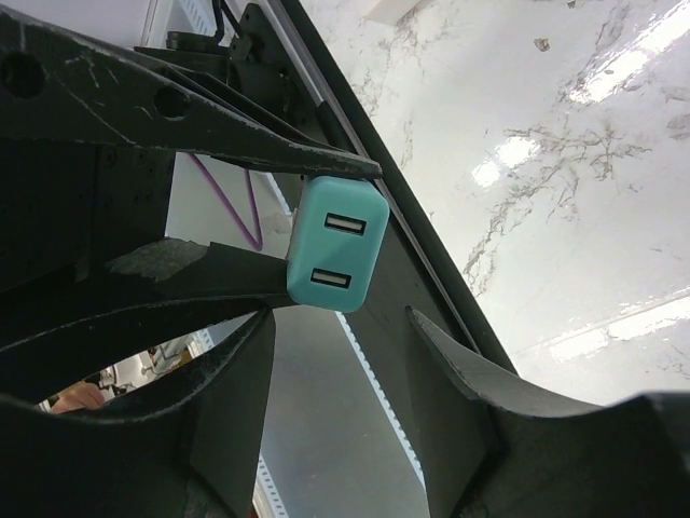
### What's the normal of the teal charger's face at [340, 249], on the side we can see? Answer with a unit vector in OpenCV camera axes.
(0.07, 0.30, -0.95)

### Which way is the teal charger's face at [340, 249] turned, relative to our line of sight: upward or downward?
Down.

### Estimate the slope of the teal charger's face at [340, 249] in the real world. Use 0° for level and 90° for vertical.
49°.

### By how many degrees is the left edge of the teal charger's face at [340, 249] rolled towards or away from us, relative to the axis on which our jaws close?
Towards by 4°.

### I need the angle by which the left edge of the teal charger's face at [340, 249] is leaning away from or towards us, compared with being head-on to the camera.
Towards by 4°.

